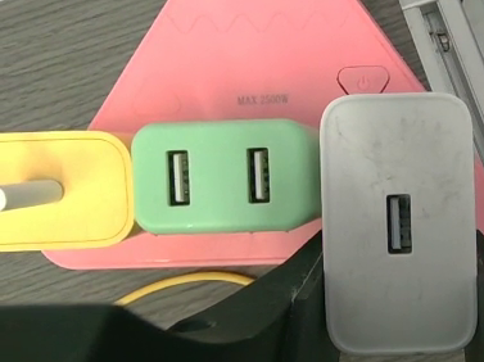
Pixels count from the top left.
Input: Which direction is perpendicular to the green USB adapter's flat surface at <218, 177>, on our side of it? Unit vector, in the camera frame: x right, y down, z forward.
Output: (-0.30, -0.02, -0.95)
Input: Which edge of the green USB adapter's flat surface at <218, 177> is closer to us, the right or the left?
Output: right
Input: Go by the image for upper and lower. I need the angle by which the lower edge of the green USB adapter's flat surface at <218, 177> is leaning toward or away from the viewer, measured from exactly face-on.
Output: toward by 1°
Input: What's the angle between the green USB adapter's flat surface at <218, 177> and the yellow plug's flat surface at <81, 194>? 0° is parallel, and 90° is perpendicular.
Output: 3°
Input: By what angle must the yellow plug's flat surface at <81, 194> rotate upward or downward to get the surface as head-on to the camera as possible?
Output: turn it up by 4°
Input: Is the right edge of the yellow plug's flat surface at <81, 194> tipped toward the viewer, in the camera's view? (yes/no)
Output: yes
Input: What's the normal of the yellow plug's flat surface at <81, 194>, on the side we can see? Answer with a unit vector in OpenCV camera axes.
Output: (-0.31, 0.04, -0.95)
